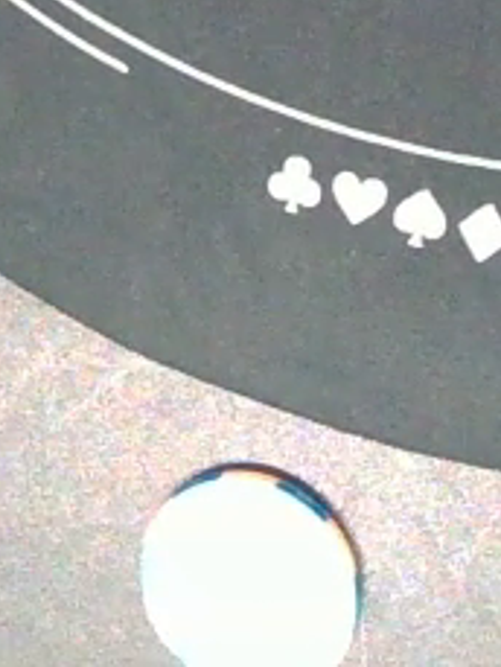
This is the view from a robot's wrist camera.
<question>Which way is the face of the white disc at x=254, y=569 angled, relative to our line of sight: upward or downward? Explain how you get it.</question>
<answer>Normal (right, down, forward): (-0.33, 0.32, -0.88)
Result: downward</answer>
